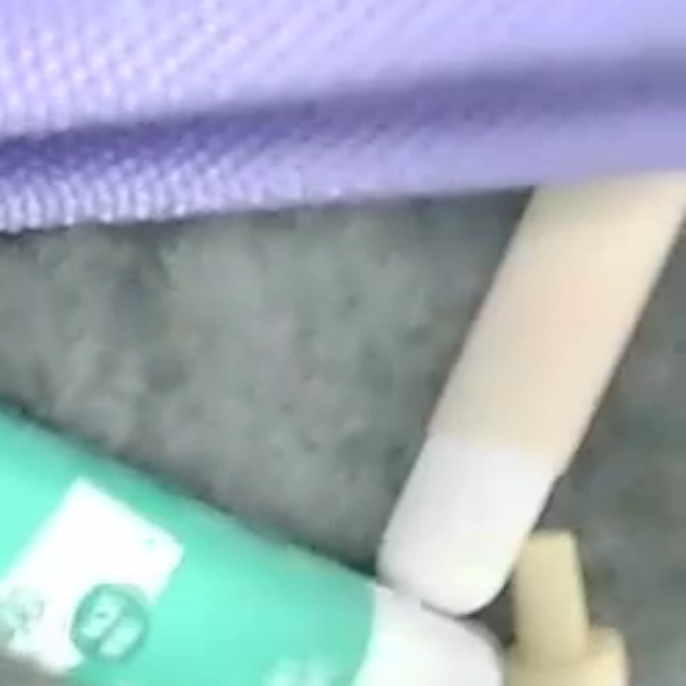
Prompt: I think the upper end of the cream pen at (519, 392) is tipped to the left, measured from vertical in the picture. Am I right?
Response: No.

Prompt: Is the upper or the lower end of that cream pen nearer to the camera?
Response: The lower end.

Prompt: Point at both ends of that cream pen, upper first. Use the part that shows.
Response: (623, 157) and (423, 603)

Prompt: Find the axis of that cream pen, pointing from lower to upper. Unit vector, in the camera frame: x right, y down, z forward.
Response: x=0.34, y=-0.93, z=0.16

